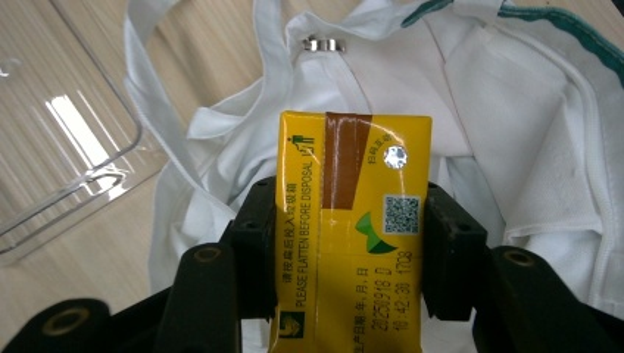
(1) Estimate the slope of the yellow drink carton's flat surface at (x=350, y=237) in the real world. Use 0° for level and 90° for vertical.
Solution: 5°
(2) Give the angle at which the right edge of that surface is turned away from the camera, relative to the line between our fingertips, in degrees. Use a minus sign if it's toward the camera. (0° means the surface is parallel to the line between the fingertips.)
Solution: 0
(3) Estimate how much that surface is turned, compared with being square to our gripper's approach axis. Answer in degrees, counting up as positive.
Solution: 21
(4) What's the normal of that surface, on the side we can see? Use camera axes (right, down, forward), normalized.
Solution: (0.01, -0.05, -1.00)
